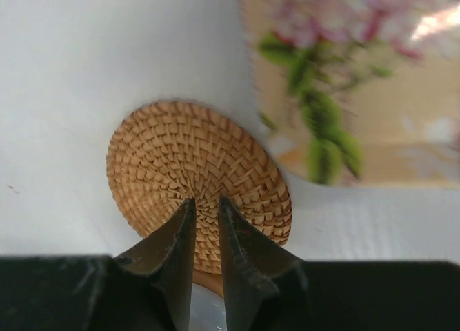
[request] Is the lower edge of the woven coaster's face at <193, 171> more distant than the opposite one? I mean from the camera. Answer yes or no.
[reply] yes
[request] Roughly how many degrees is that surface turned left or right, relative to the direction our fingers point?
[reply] 23° left
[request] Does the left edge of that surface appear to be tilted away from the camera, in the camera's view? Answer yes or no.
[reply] yes
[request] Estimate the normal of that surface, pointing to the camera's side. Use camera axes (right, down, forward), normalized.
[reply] (-0.32, 0.45, -0.83)
